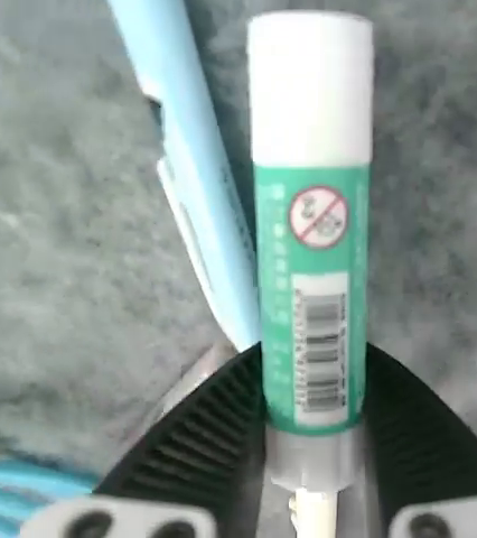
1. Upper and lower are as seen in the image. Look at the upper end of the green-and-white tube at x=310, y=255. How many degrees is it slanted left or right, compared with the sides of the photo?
1° left.
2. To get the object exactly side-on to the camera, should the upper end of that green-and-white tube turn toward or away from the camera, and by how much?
Turn it 23° away from the camera.
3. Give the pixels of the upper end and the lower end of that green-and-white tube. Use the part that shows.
x=306, y=11 and x=314, y=492
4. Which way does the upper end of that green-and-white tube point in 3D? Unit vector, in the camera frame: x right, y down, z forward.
x=-0.06, y=-0.94, z=-0.34
